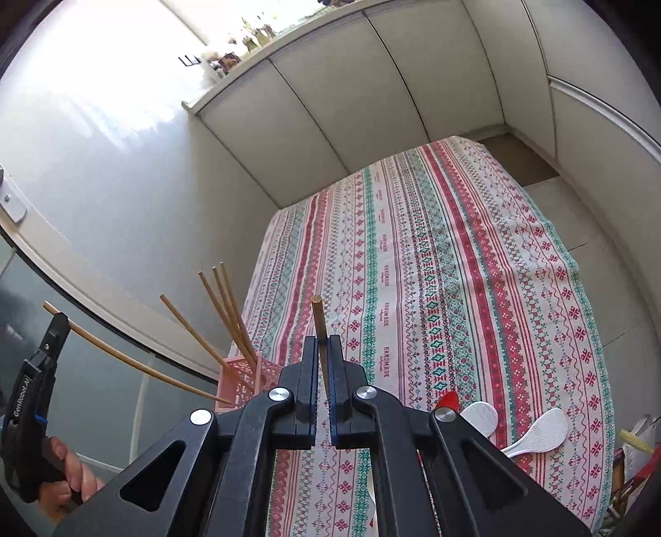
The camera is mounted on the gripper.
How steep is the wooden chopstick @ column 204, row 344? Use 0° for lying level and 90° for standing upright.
61°
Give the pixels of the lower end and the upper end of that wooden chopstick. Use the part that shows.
column 252, row 390 and column 161, row 295
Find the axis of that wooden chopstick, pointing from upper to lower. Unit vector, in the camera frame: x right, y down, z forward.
(0.62, 0.76, 0.21)
